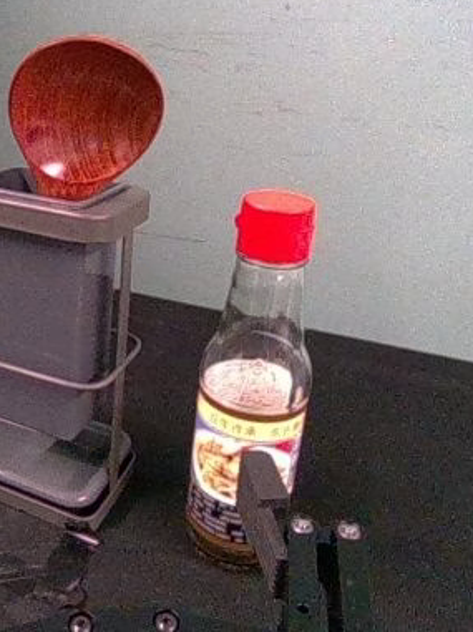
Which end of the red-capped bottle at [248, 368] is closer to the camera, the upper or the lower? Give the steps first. Ends: lower [199, 554]; upper [293, 192]
Axis, upper to lower (right, down, forward): [-0.21, 0.85, 0.48]
Result: upper
